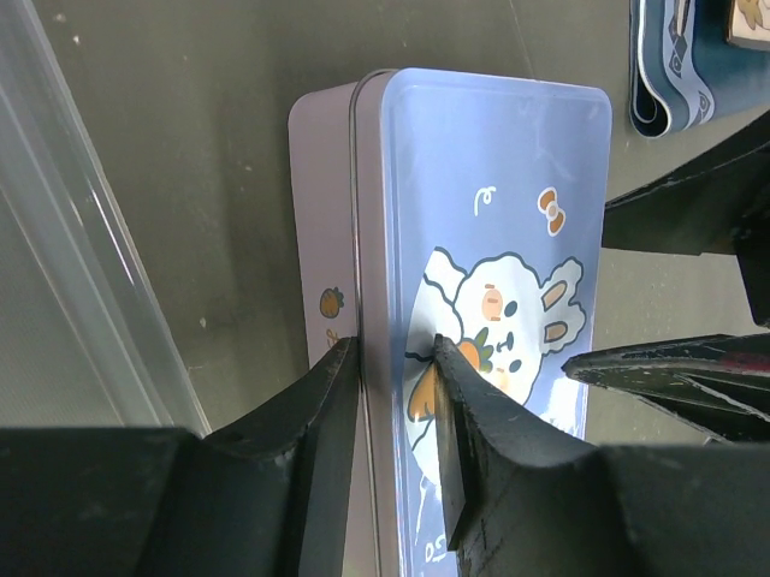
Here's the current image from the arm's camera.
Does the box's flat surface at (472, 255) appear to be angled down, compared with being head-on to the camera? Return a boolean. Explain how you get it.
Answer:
Normal (right, down, forward): x=0.61, y=0.20, z=-0.77
Result: true
